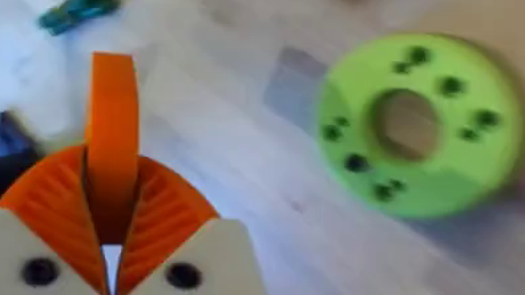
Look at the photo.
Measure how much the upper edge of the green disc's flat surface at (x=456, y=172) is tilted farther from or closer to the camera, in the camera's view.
11 degrees closer
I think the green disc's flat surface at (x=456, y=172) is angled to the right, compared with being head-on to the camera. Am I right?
no
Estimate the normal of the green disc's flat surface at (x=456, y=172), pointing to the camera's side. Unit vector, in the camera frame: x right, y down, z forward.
(-0.59, 0.14, -0.80)
